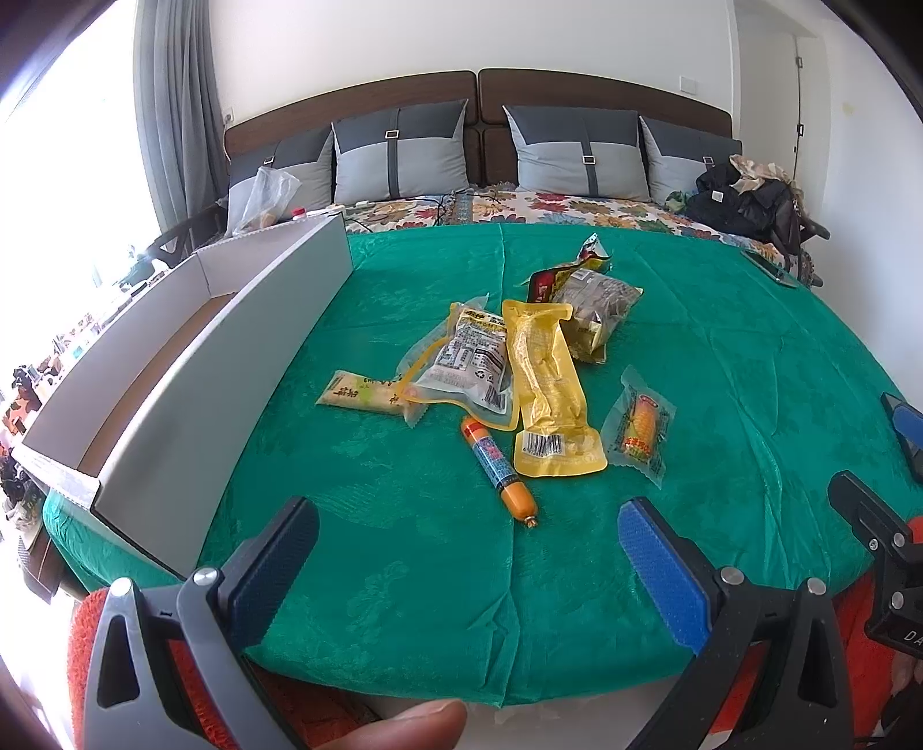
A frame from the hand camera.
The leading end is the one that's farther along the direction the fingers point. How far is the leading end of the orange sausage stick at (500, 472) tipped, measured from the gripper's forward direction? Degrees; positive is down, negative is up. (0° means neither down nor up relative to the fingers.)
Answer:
-26
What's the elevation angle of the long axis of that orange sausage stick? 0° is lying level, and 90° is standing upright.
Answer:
0°
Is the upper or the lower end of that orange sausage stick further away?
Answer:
upper
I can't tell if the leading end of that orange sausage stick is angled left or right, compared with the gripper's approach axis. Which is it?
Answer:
left
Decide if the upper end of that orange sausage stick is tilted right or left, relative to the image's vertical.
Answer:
left
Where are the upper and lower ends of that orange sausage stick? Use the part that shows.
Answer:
(465, 417) and (535, 526)
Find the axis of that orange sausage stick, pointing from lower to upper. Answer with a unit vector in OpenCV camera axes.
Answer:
(-0.40, -0.57, 0.72)
